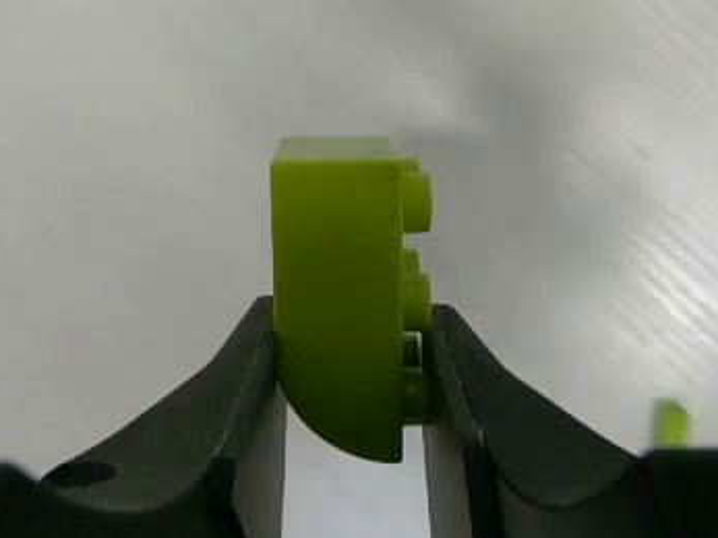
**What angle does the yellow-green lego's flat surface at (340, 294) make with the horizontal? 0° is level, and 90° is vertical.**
10°

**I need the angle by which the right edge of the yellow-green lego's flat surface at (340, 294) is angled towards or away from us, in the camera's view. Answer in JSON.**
{"direction": "towards", "degrees": 2}

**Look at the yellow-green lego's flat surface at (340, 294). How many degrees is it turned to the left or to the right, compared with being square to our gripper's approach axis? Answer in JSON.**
{"direction": "left", "degrees": 1}

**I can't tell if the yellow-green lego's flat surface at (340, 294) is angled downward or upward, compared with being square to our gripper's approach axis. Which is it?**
Up

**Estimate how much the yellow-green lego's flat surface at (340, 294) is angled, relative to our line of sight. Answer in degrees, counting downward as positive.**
18

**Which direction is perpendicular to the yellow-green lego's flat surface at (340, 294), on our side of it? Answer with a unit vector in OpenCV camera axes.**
(-0.02, 0.27, -0.96)

